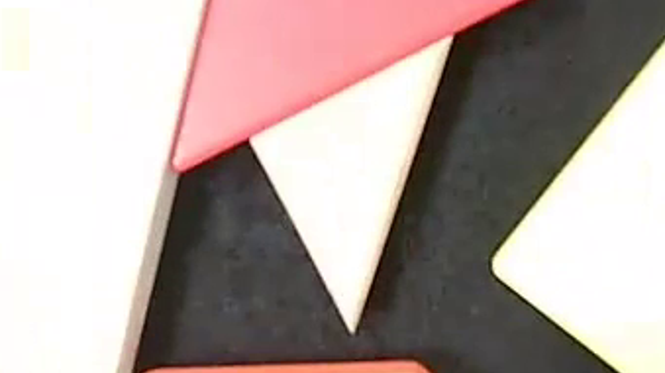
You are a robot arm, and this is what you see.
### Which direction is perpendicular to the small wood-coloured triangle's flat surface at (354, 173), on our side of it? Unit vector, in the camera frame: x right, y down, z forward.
[-0.19, 0.15, -0.97]

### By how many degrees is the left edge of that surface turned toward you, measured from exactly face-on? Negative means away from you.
-10

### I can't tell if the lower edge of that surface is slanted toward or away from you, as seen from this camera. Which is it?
away

